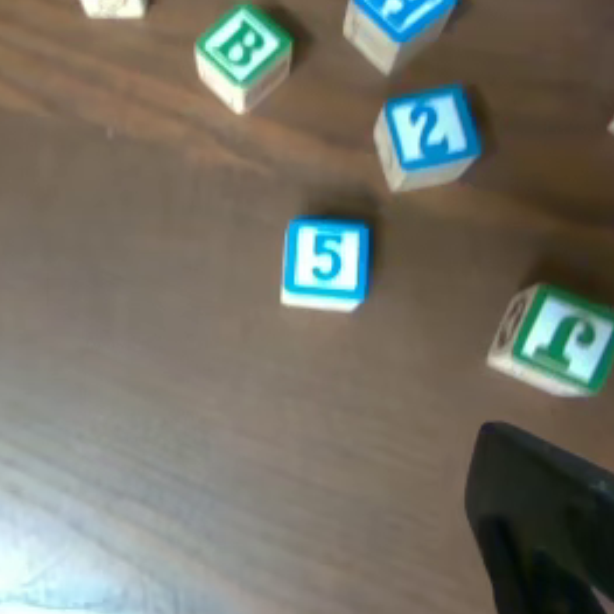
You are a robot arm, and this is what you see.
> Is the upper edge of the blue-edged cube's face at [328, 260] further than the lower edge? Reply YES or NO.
YES
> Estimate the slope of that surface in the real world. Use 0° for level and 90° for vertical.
1 degree.
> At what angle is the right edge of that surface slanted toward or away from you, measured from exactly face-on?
5 degrees away from me.
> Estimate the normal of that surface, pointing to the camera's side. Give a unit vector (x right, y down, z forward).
x=0.07, y=-0.14, z=-0.99
